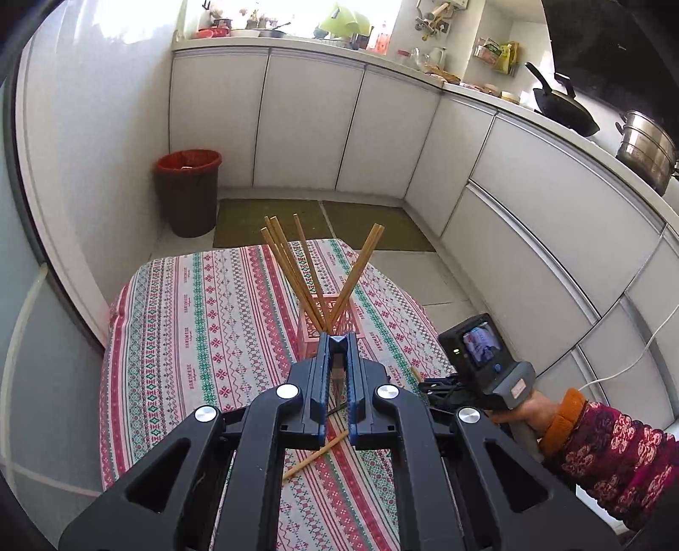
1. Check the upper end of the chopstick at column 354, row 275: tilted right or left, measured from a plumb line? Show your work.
Ends: upper column 379, row 224; lower column 329, row 326
Axis, lower to upper (right, down, forward): x=0.44, y=-0.90, z=-0.09
Up: x=0.21, y=-0.71, z=-0.67
Result: Right
